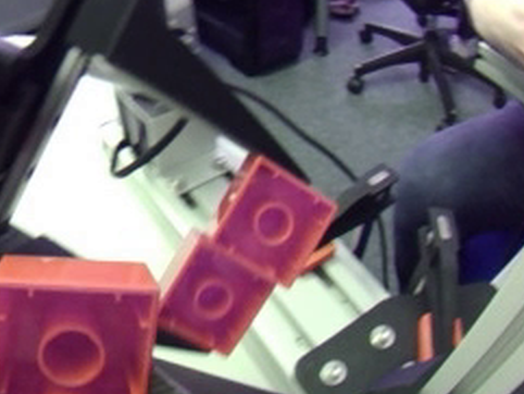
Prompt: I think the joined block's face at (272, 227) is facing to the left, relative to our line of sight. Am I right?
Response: Nope

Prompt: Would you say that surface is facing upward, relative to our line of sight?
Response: Nope

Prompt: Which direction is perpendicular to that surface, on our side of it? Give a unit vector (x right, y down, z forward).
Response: x=0.25, y=0.11, z=-0.96

